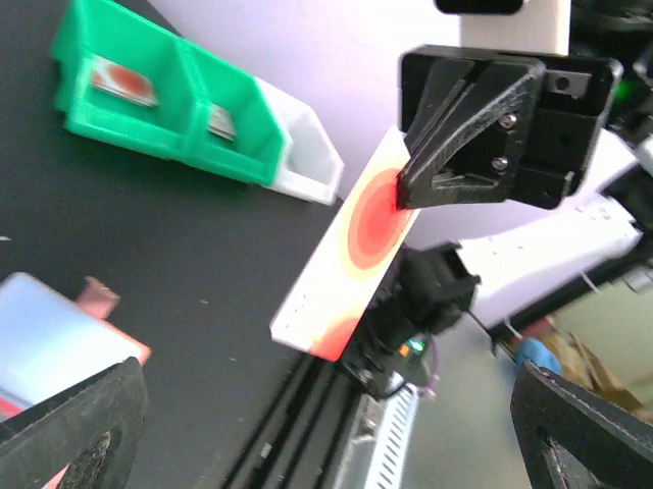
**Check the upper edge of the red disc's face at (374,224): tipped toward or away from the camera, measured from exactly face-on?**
toward

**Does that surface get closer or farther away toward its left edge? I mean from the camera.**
closer

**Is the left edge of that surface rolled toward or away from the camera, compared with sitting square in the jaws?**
toward

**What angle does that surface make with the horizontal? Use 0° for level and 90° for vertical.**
54°

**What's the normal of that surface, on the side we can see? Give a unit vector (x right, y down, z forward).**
x=0.75, y=0.31, z=-0.58

